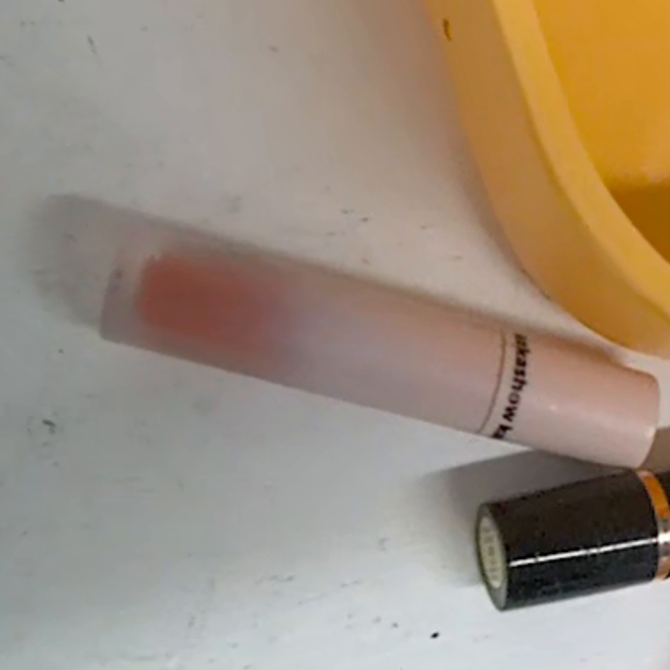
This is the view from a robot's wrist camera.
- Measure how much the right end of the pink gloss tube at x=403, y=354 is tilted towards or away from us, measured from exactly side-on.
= away by 6°
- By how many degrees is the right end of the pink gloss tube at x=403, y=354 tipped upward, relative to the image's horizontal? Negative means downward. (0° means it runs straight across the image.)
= -16
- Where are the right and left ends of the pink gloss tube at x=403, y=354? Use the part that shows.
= x=654, y=426 and x=111, y=270
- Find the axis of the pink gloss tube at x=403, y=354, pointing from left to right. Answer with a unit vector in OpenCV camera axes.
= x=0.96, y=0.26, z=0.05
